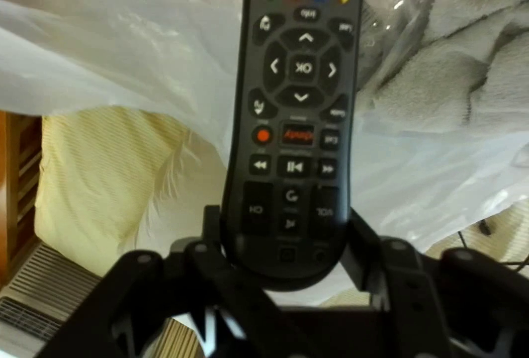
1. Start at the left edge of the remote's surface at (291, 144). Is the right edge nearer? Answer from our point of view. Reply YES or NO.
NO
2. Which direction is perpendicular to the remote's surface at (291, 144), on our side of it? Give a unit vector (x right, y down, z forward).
x=0.09, y=0.06, z=-0.99
